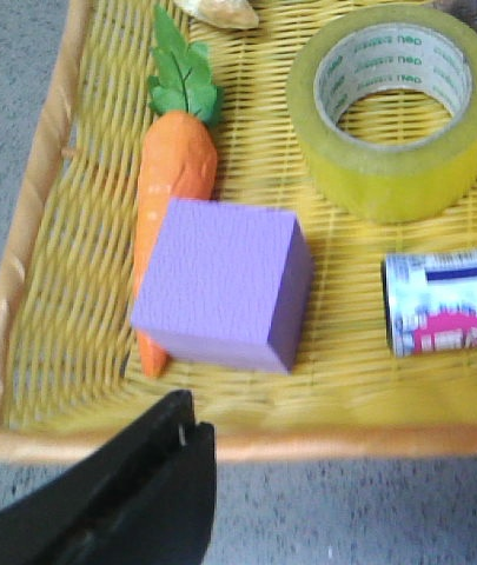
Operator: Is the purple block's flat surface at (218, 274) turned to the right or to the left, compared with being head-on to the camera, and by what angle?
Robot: to the left by 17 deg
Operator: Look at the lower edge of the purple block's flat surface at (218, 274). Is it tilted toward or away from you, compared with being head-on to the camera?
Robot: toward me
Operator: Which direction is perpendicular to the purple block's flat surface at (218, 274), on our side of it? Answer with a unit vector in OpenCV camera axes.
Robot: [-0.24, -0.38, -0.89]
